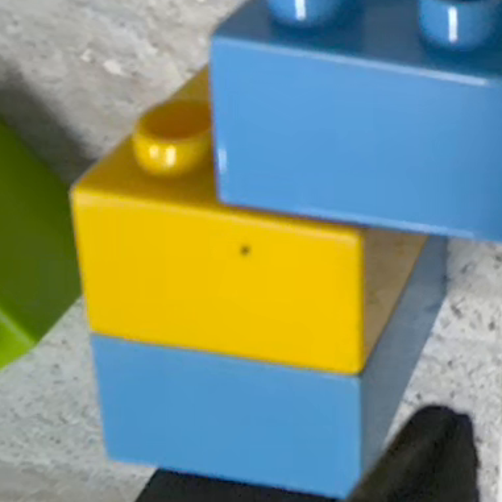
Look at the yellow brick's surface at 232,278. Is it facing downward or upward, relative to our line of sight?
Down
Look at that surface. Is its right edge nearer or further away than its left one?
Nearer
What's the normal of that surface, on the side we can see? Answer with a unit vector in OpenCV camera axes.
[-0.42, 0.61, -0.67]
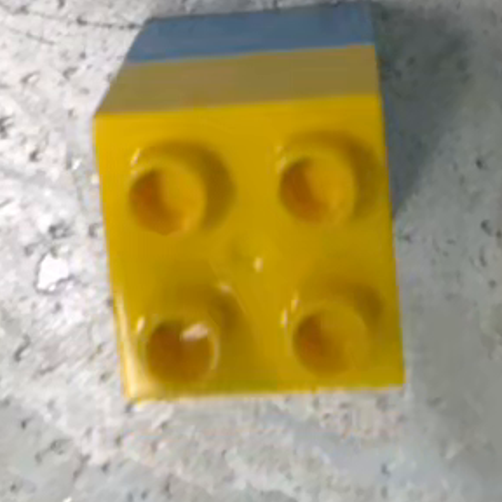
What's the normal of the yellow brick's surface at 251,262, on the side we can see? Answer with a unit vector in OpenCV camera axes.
[0.03, 0.34, -0.94]
